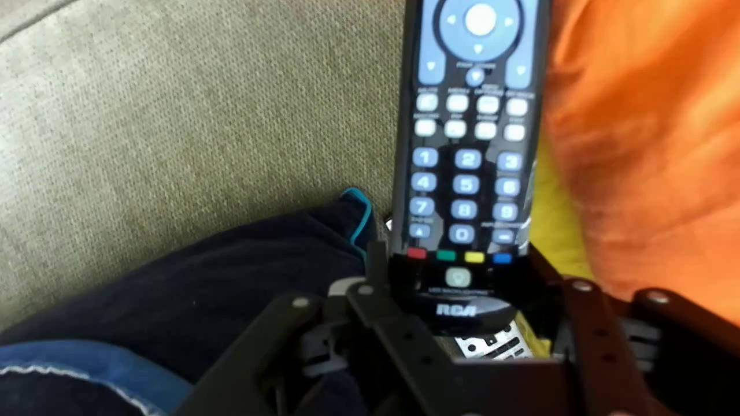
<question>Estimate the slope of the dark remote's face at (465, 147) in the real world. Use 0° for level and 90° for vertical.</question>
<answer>7 deg</answer>
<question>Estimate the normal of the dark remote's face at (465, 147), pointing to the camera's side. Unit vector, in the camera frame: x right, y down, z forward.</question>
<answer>x=-0.05, y=0.20, z=-0.98</answer>
